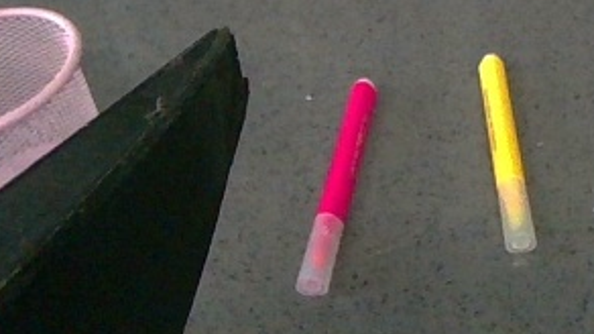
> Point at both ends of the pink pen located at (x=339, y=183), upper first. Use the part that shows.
(x=367, y=79) and (x=310, y=296)
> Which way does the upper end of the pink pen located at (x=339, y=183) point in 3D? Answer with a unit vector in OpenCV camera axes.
[0.23, -0.77, 0.60]
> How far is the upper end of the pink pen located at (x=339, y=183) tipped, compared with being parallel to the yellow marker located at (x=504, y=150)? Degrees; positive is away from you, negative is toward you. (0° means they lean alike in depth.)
-1
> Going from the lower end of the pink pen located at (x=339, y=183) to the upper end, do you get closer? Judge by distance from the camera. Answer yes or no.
no
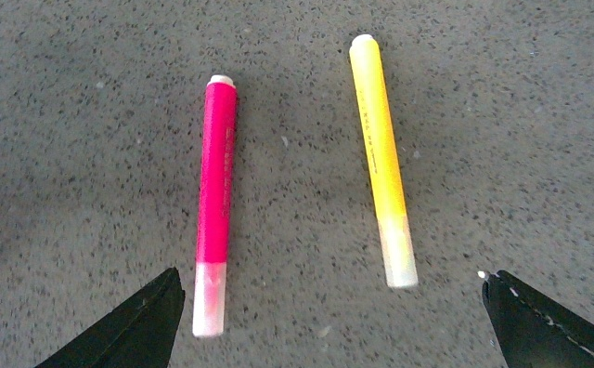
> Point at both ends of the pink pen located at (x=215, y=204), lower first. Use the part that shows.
(x=208, y=336) and (x=222, y=75)
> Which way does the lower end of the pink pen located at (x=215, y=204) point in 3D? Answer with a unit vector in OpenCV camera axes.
[-0.03, 0.99, -0.13]
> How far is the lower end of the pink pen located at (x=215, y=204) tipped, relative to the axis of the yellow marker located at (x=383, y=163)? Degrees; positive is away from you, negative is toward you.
1
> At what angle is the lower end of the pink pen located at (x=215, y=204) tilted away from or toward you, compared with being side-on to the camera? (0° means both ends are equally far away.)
4 deg toward me
